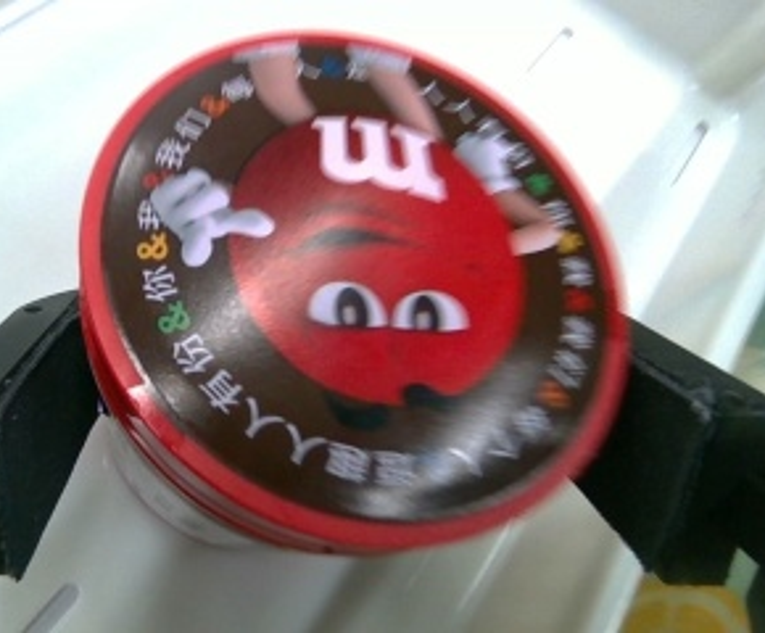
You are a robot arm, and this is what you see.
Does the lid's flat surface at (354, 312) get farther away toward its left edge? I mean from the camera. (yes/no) no
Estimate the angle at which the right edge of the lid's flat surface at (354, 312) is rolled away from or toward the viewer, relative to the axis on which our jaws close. 7° away from the viewer
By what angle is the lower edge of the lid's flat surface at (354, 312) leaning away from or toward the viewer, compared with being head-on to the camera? 21° toward the viewer
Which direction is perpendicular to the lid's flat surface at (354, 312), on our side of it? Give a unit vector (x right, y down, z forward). (0.33, -0.34, -0.88)
